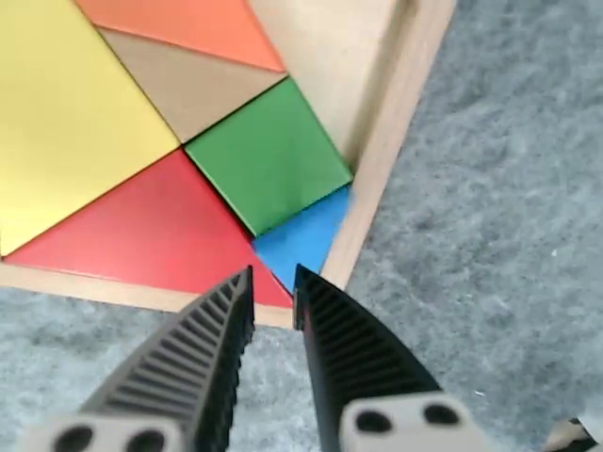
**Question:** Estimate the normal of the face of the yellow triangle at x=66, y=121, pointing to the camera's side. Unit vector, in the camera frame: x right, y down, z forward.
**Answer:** (0.04, 0.48, -0.88)

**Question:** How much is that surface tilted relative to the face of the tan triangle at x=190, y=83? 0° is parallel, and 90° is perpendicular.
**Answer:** 4°

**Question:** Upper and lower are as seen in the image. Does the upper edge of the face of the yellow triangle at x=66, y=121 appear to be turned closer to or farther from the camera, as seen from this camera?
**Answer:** Closer

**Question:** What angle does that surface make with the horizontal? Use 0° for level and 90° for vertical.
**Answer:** 2°

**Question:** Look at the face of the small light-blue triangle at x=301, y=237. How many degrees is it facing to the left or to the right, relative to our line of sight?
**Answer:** 7° right

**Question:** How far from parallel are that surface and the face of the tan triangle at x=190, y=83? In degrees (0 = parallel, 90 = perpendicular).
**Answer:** 3°

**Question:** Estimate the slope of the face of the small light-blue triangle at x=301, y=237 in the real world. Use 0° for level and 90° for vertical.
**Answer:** 2°

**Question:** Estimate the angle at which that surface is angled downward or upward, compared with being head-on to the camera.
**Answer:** 29° down

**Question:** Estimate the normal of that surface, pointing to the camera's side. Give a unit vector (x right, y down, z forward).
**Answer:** (0.11, 0.46, -0.88)

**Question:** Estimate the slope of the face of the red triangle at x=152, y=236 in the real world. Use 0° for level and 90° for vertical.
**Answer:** 2°

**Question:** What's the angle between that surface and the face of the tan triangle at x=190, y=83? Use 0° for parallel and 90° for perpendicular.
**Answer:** 4°

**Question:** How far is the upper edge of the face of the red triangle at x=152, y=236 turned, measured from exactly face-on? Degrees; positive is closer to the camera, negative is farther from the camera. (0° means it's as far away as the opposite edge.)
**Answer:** 32

